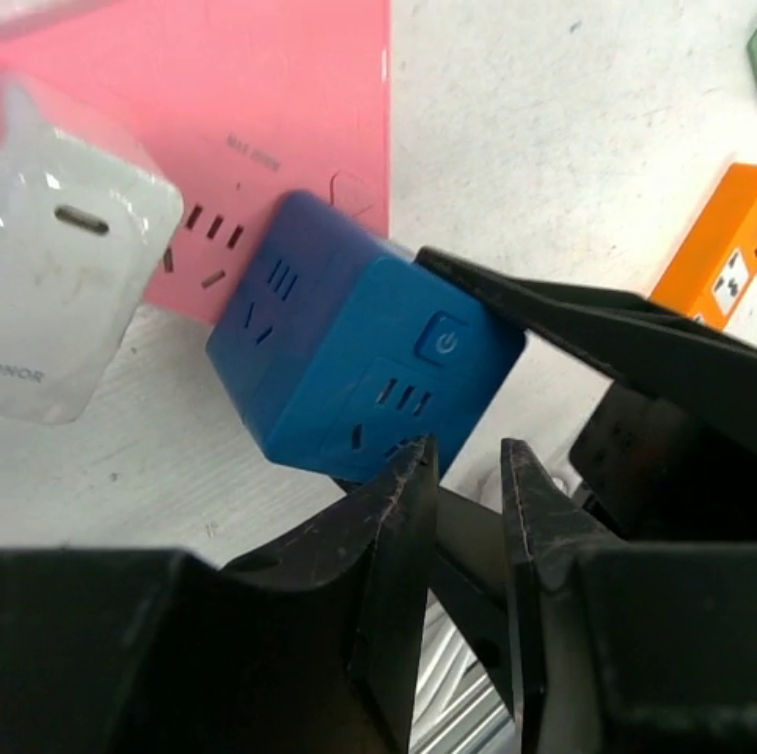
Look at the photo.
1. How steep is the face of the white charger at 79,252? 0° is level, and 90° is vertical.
7 degrees
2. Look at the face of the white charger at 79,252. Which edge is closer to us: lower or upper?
the upper edge
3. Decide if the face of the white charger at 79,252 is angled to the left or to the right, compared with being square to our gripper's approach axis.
to the right
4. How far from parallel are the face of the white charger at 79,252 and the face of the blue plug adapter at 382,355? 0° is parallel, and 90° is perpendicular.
5 degrees
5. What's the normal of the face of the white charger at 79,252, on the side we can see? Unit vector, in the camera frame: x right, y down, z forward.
[0.47, 0.44, -0.77]
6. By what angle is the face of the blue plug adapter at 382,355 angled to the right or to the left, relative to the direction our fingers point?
to the right by 35 degrees
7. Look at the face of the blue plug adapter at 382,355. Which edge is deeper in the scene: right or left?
the right edge
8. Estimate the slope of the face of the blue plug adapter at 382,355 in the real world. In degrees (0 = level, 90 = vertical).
9 degrees
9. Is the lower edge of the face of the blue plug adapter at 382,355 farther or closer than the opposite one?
farther
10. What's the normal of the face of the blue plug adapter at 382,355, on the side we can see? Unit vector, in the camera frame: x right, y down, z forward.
[0.40, 0.43, -0.81]
